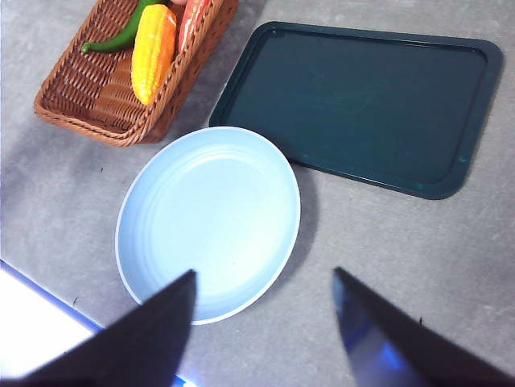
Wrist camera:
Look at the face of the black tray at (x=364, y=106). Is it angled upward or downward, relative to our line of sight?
up
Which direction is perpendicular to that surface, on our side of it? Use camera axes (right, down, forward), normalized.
[-0.35, -0.36, -0.87]
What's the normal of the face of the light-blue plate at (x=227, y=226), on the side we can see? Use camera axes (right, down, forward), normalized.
[-0.36, -0.35, -0.86]
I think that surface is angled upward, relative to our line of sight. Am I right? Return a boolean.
true
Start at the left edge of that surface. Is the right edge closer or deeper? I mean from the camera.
closer
